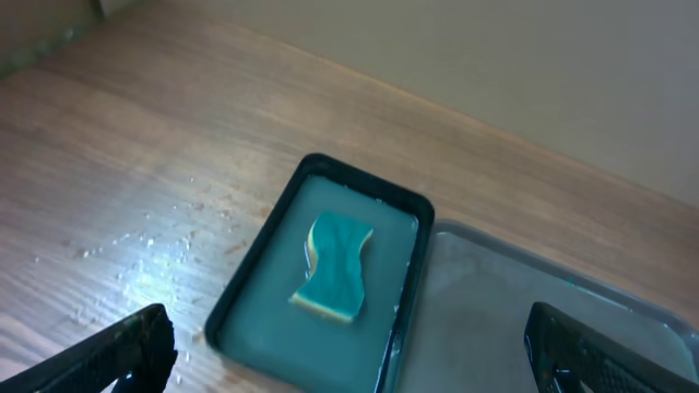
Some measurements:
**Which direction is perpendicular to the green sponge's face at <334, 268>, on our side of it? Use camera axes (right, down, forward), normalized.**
x=0.21, y=-0.56, z=-0.81

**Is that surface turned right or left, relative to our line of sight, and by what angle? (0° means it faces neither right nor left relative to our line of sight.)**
11 degrees right

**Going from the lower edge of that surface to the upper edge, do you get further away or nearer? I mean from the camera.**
further away

